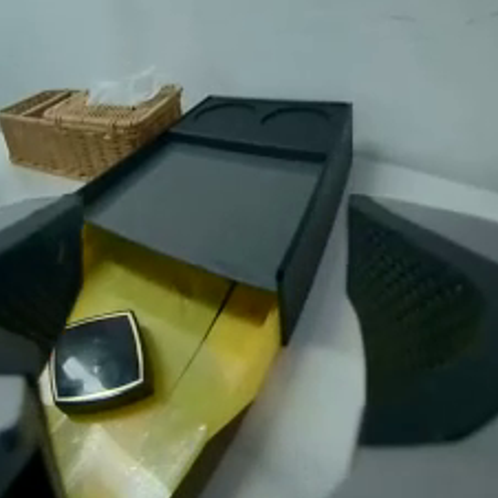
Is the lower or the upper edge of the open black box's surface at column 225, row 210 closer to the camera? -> the lower edge
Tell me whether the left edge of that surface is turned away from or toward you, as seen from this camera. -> away from me
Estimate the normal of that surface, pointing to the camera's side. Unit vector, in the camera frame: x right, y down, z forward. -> x=-0.09, y=-0.68, z=-0.73
